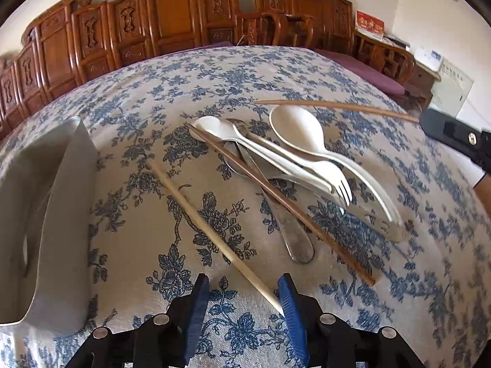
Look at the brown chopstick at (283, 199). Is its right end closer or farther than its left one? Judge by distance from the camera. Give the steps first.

Ends: right (373, 285); left (185, 122)
Axis, left to right (right, down, forward): (0.69, 0.60, -0.42)
Result: closer

